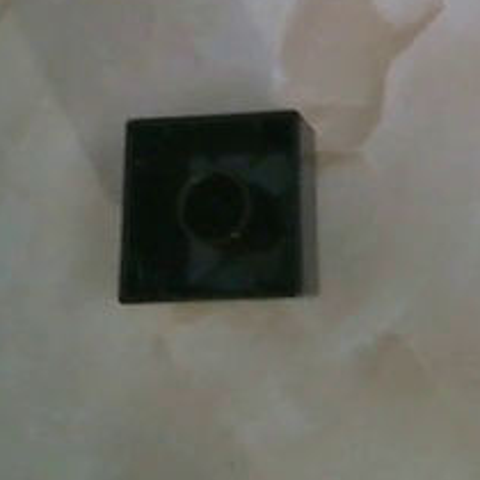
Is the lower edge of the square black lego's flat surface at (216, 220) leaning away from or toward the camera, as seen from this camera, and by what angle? Toward by 6 degrees
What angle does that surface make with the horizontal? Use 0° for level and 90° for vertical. 1 degree
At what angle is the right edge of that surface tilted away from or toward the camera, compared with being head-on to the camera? Toward by 15 degrees
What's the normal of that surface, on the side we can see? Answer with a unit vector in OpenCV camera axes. x=-0.24, y=-0.08, z=-0.97
